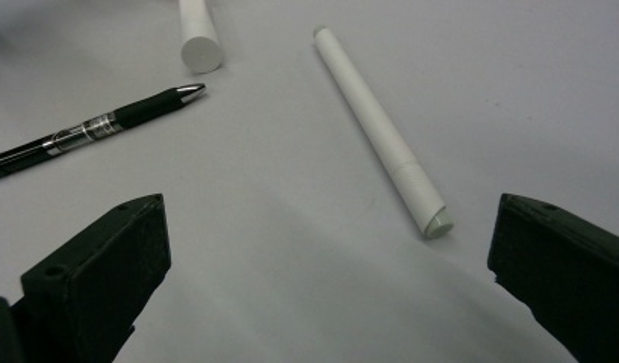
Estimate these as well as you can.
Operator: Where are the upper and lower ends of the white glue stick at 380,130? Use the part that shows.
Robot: 316,28 and 444,233
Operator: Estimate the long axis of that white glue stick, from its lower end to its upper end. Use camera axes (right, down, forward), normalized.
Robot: [-0.28, -0.75, 0.59]
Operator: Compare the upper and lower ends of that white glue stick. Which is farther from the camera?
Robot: upper
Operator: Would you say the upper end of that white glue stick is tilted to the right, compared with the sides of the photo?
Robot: no
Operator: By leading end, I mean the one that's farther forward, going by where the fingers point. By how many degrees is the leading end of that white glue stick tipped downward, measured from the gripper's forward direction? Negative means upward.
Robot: -33
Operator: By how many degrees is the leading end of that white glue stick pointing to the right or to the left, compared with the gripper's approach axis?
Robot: 18° left
